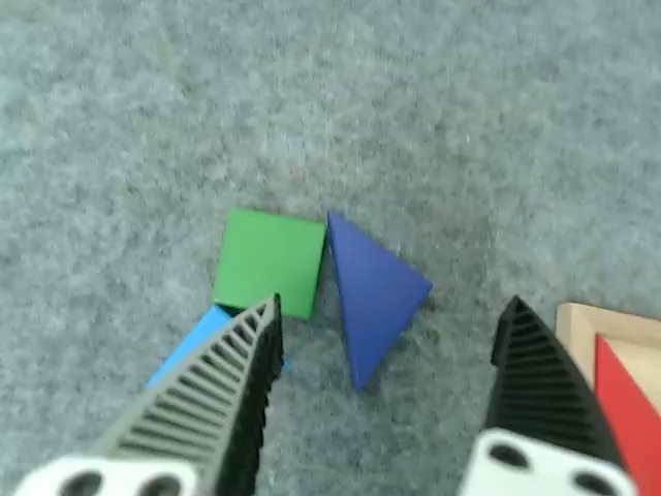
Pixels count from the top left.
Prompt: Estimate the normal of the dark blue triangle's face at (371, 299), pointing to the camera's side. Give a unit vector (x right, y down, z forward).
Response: [0.09, -0.22, -0.97]

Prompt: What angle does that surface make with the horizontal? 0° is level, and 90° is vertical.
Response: 5°.

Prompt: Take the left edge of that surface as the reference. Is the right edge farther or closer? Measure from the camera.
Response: Farther.

